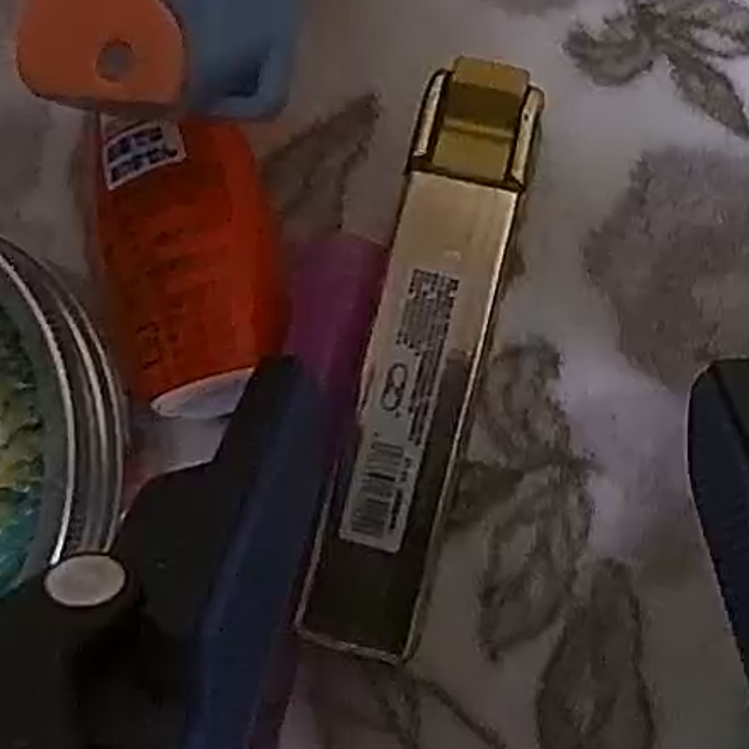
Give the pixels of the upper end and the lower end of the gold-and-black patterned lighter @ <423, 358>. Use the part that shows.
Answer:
<495, 62> and <351, 652>
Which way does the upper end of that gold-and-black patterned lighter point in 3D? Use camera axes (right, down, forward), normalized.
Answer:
[0.24, -0.97, 0.00]
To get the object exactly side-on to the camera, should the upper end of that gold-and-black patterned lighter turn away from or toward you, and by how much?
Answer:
turn it toward me by 1°
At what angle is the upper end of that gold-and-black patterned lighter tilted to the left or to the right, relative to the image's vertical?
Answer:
right by 14°
